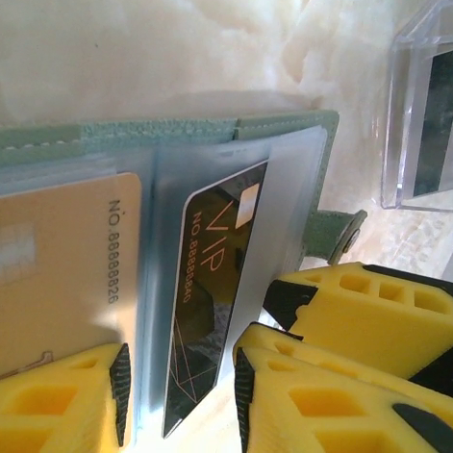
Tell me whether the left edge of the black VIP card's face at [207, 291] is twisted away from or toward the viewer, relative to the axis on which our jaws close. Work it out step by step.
Normal (right, down, forward): (0.80, 0.37, -0.48)
Line between the fingertips: (0.99, 0.01, 0.12)
Result: toward

